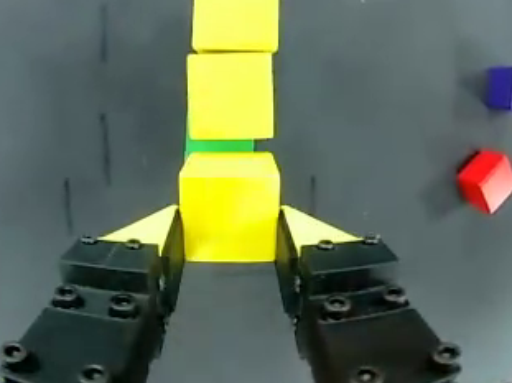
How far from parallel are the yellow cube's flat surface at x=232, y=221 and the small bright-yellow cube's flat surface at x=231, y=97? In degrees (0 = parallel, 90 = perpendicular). 11°
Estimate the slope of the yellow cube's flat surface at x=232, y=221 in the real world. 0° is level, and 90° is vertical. 11°
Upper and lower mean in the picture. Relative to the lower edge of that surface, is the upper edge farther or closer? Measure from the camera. Closer
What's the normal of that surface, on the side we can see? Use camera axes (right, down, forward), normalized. x=0.04, y=0.10, z=-0.99
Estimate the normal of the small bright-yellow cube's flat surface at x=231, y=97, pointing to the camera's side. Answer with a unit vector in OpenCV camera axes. x=0.07, y=0.29, z=-0.95
